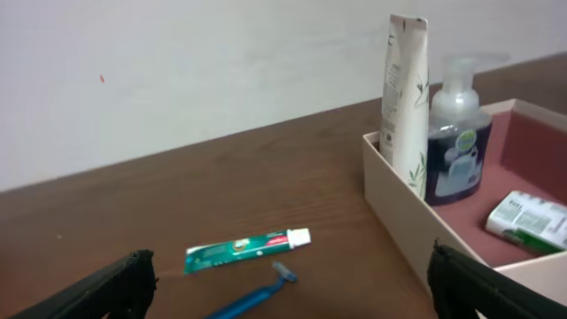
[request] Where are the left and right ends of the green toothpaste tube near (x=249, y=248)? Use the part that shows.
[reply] (x=183, y=262) and (x=310, y=235)
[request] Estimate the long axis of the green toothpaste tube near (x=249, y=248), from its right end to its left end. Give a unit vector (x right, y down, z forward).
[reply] (-0.97, 0.23, 0.04)
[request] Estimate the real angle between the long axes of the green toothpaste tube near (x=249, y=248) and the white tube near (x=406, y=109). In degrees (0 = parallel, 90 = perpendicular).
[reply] 88°
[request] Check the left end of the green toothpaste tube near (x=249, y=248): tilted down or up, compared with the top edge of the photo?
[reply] down
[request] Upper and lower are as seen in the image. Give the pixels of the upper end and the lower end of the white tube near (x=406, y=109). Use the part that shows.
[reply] (x=405, y=12) and (x=406, y=197)
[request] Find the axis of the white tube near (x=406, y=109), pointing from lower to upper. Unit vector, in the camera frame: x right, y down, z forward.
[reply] (-0.18, -0.89, -0.41)
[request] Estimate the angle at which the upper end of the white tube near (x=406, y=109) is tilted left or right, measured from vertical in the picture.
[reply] left by 1°
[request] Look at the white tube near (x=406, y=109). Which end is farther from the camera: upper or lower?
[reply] lower
